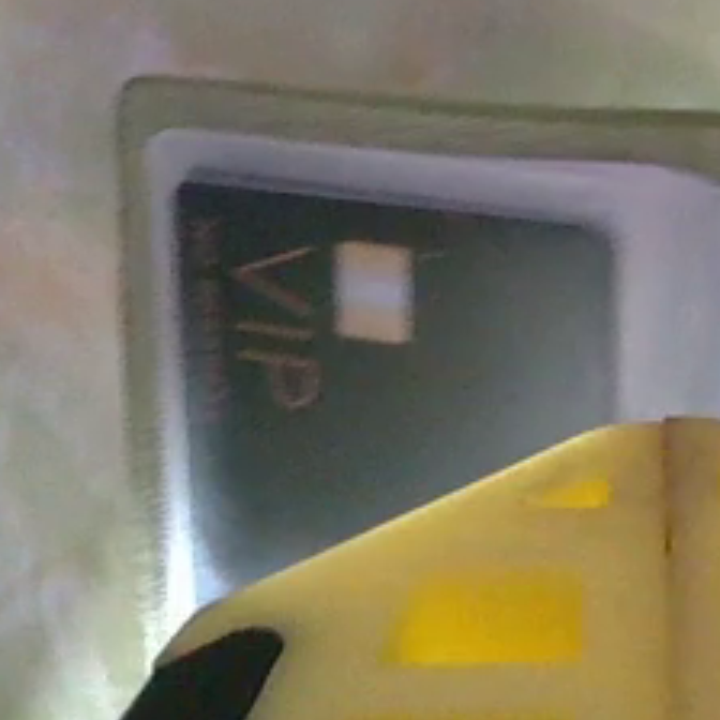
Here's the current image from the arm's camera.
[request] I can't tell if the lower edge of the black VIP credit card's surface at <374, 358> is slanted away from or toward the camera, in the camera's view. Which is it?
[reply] Away from the camera.
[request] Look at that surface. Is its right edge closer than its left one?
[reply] Yep.
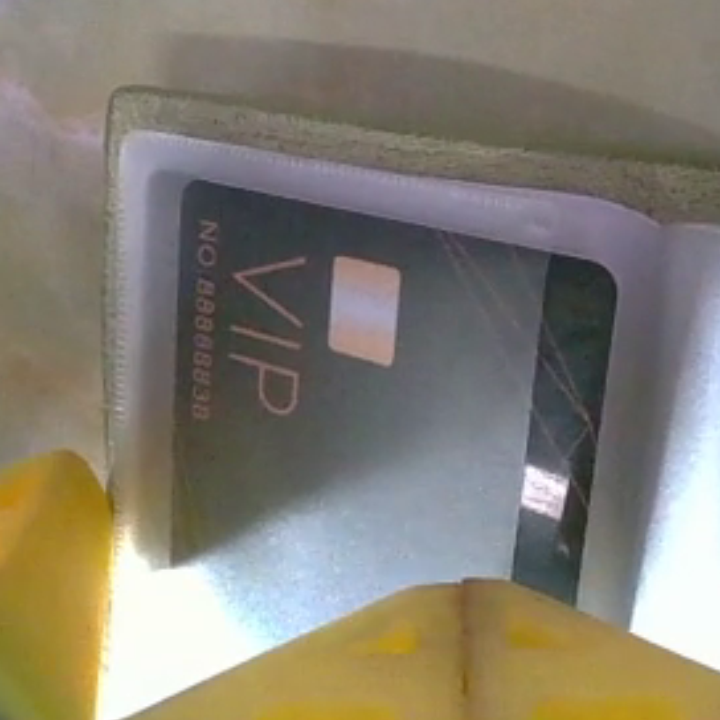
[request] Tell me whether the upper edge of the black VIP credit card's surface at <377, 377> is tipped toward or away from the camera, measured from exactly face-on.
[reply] Toward the camera.
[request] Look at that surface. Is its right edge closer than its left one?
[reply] Yep.
